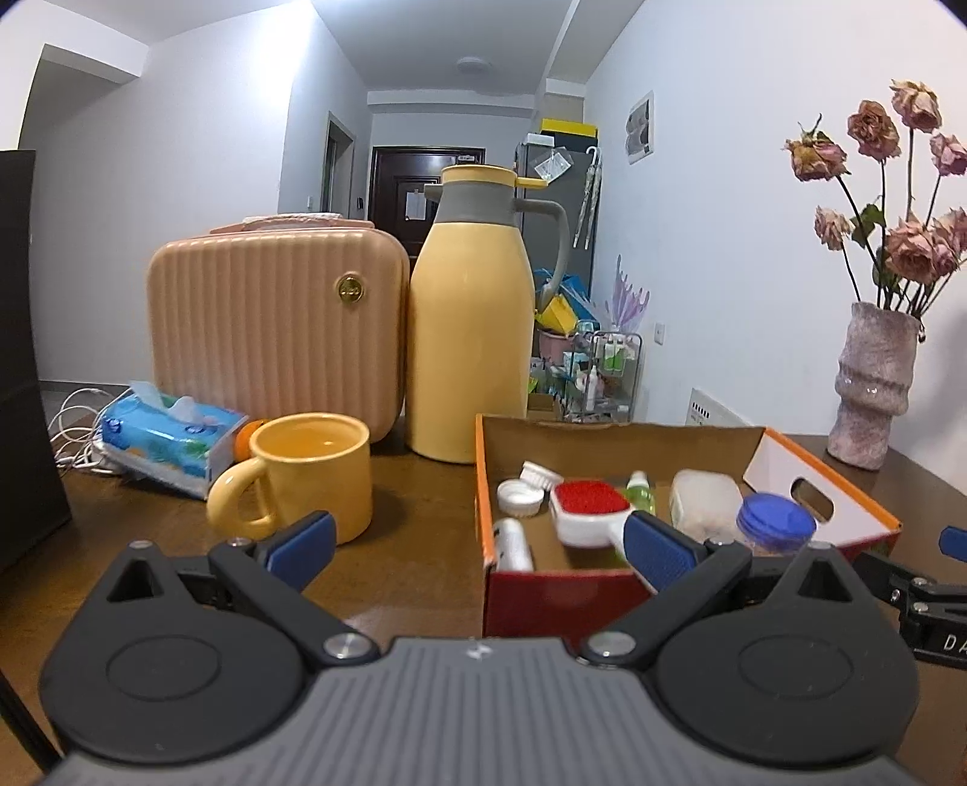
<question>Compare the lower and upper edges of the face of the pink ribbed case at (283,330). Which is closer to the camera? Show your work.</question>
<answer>Normal (right, down, forward): x=0.08, y=0.29, z=-0.95
Result: Upper</answer>
